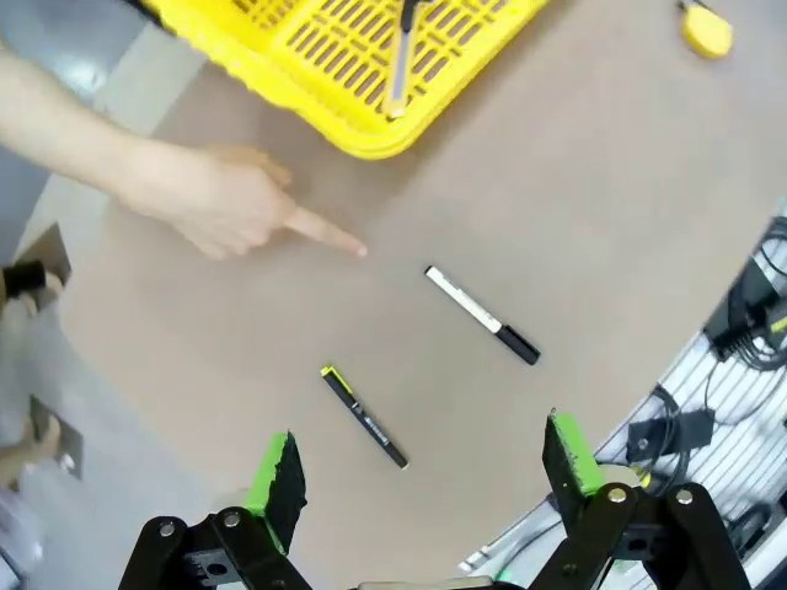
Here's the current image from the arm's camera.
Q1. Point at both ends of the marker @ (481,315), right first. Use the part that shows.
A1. (537,360) and (426,269)

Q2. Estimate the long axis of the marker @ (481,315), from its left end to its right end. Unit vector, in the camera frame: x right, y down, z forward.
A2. [0.78, 0.63, -0.08]

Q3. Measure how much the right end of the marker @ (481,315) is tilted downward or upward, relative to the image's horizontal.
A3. down by 39 deg

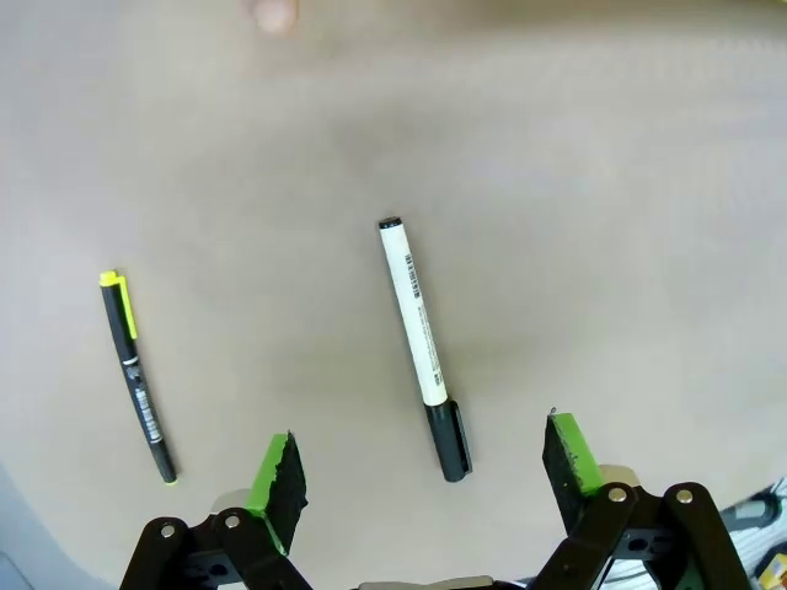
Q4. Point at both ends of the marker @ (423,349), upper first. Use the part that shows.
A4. (387,218) and (458,480)

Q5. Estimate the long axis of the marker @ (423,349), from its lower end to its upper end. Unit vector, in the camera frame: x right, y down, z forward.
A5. [-0.27, -0.94, -0.23]

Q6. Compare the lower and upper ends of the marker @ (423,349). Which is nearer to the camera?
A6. upper

